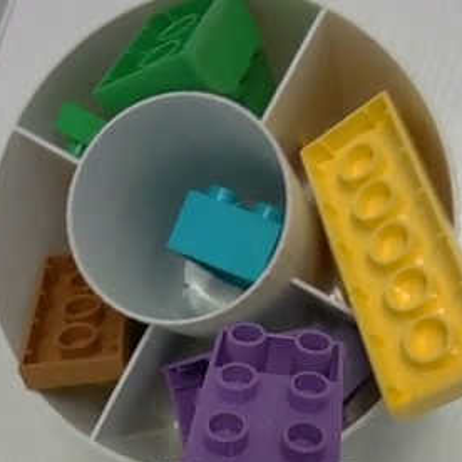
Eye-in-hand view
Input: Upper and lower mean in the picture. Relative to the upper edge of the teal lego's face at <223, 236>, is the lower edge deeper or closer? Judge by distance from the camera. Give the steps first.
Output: Normal (right, down, forward): [-0.28, -0.22, -0.93]
Result: Closer.
